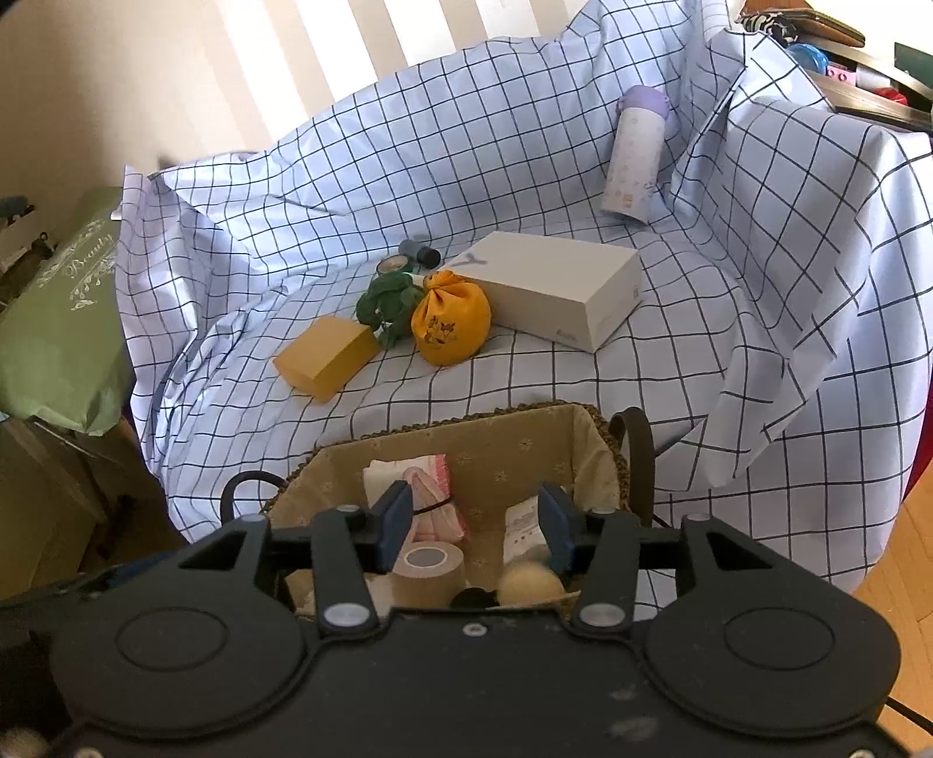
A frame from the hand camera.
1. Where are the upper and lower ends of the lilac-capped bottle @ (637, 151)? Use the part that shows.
(647, 86) and (625, 217)
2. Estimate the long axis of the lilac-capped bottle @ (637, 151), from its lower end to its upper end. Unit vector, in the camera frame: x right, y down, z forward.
x=0.21, y=-0.95, z=-0.22
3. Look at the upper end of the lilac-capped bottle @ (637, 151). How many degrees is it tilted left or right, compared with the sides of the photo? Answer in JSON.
{"direction": "right", "degrees": 10}
